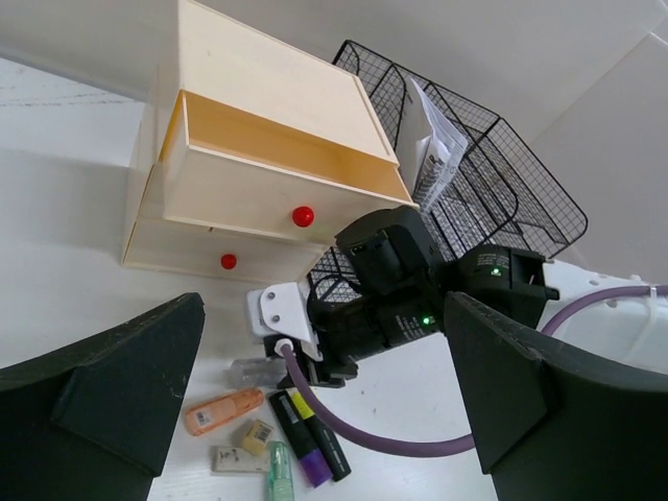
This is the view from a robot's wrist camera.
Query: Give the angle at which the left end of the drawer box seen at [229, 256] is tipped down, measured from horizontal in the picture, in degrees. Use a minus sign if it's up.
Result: -8
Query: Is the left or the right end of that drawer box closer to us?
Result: the left end
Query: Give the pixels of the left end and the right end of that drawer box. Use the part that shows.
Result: [126, 242] and [322, 269]
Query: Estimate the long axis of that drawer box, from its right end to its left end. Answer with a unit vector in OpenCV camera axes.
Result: [-0.84, -0.14, -0.53]
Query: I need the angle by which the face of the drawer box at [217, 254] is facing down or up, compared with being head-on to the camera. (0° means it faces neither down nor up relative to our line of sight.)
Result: 53° down
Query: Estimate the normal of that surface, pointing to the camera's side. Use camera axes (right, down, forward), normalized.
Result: [0.23, 0.79, -0.57]
